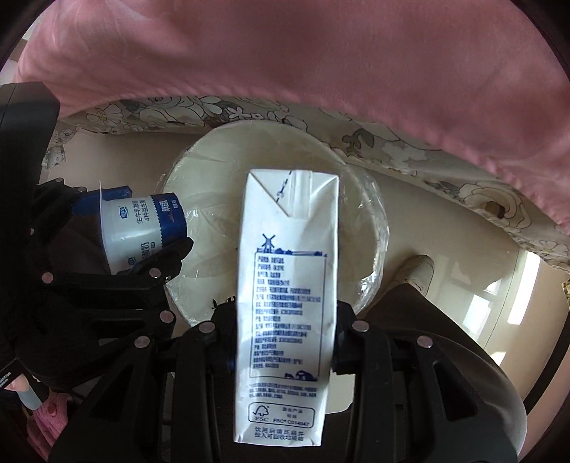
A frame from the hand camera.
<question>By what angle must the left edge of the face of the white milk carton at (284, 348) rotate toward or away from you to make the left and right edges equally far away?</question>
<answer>turn it toward me by 2 degrees</answer>
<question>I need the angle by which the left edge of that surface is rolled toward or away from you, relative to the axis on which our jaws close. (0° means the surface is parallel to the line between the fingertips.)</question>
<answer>away from me by 2 degrees</answer>
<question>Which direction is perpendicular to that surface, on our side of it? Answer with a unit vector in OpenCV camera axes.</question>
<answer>(-0.03, -0.28, -0.96)</answer>
